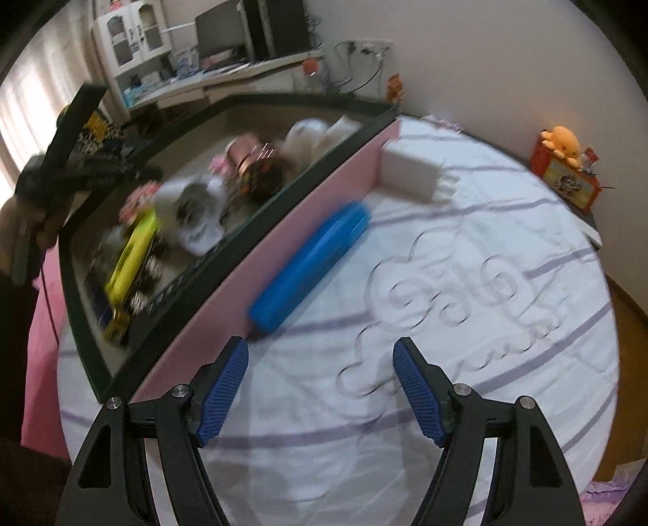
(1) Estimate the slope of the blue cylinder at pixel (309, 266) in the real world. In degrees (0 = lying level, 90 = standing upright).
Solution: 1 deg
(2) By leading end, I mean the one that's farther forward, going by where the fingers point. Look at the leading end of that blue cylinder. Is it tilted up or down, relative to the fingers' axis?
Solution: up
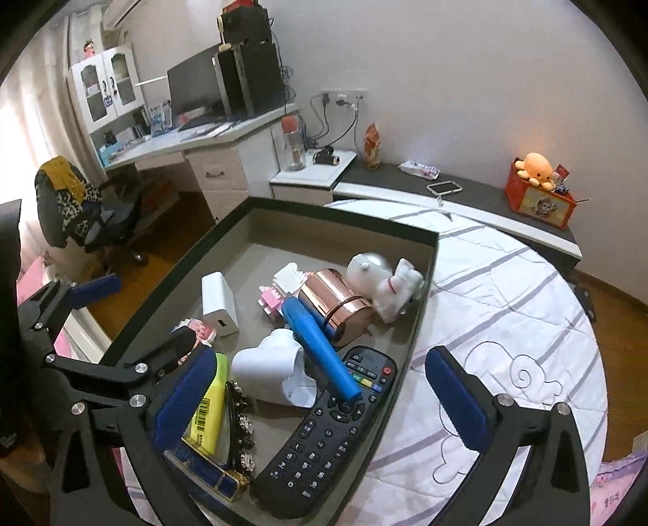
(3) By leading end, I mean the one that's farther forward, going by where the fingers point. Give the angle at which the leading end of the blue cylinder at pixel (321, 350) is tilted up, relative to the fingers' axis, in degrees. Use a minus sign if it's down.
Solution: 27
